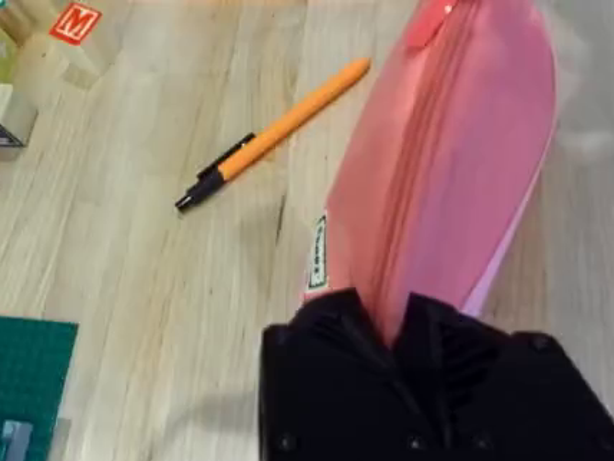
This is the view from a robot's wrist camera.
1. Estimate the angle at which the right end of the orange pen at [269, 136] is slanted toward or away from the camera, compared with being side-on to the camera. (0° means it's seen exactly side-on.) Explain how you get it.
Ends: right [370, 61]; left [176, 205]
Axis, left to right (right, down, forward): (0.79, -0.59, 0.16)
Result: Away from the camera by 12°
